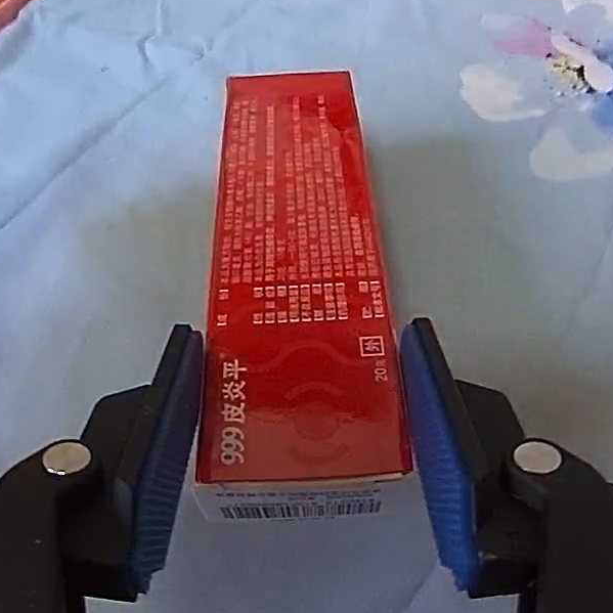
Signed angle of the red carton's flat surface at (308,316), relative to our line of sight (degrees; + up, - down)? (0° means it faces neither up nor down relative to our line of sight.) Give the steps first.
Normal (right, down, forward): (-0.05, -0.58, -0.81)
Result: 35
